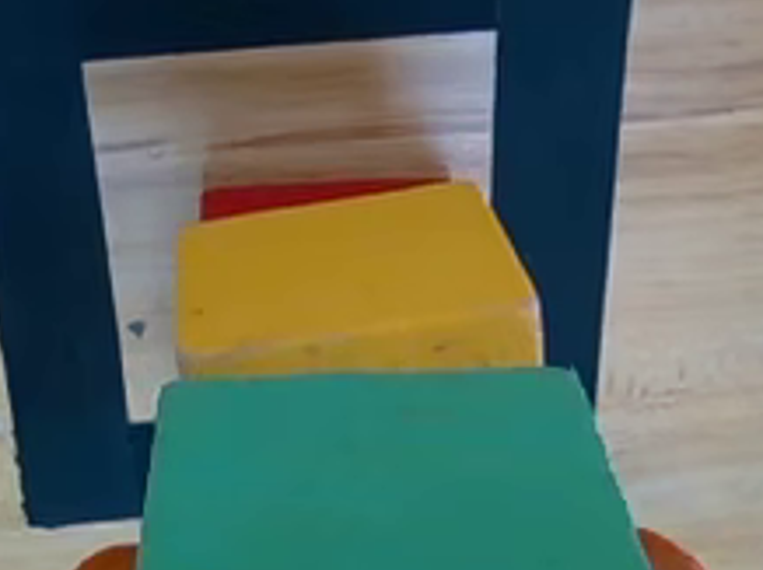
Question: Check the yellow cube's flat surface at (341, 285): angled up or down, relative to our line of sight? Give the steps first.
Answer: Normal (right, down, forward): x=-0.12, y=-0.89, z=-0.44
Result: up

